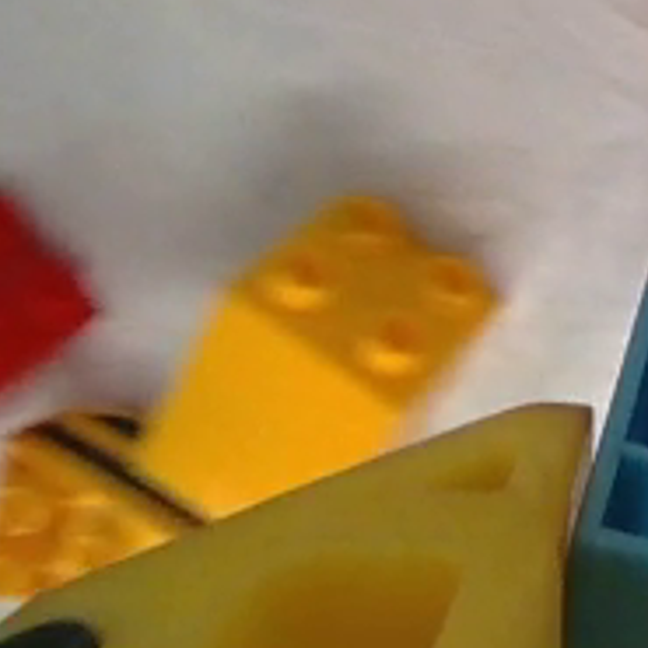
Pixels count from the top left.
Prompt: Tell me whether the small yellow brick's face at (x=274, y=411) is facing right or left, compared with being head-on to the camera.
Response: Left

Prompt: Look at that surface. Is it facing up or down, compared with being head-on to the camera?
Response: Down

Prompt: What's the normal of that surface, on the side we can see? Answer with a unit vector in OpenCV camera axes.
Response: (-0.51, 0.48, -0.71)

